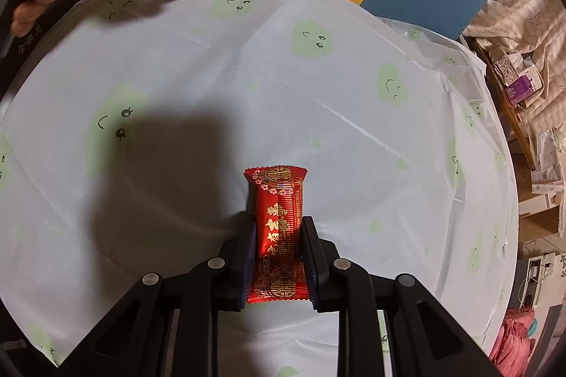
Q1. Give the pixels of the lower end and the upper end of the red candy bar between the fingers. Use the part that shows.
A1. (280,302) and (276,165)

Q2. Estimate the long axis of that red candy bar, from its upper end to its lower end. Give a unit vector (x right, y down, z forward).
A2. x=0.04, y=0.97, z=-0.23

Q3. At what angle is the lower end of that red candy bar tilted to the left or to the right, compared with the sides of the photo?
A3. 2 degrees right

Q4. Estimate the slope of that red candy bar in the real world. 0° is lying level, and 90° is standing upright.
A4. 3 degrees

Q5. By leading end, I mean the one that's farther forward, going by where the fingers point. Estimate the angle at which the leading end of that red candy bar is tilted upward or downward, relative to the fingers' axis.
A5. 55 degrees up

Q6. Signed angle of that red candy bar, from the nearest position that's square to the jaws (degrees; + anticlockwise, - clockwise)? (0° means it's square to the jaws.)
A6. 2

